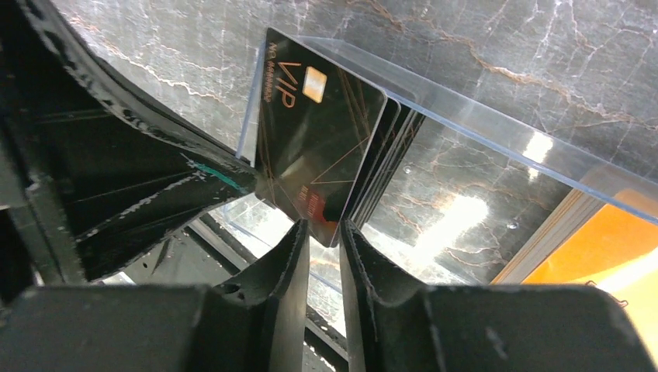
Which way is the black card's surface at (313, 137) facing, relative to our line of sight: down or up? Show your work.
Normal (right, down, forward): (-0.53, 0.43, -0.73)
Result: Down.
